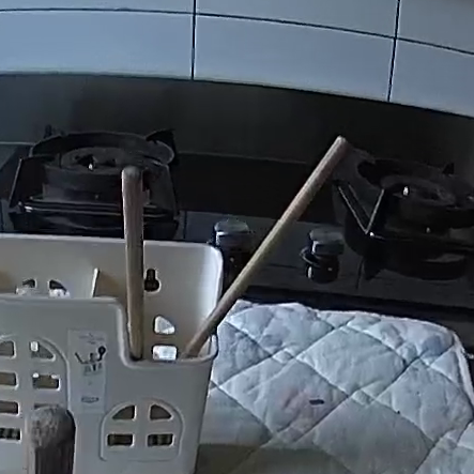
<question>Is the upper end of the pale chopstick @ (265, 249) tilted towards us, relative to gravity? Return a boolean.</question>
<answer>false</answer>
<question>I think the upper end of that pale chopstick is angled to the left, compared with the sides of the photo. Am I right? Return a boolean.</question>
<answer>false</answer>
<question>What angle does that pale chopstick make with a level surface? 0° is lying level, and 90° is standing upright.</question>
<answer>55 deg</answer>
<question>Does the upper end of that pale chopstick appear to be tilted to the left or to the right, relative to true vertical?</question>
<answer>right</answer>
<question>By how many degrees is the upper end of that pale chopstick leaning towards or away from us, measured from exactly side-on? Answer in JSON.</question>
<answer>{"direction": "towards", "degrees": 4}</answer>
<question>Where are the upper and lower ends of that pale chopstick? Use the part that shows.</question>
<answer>(344, 139) and (183, 358)</answer>
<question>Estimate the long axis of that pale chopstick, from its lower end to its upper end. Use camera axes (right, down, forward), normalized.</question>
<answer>[0.59, -0.80, -0.08]</answer>
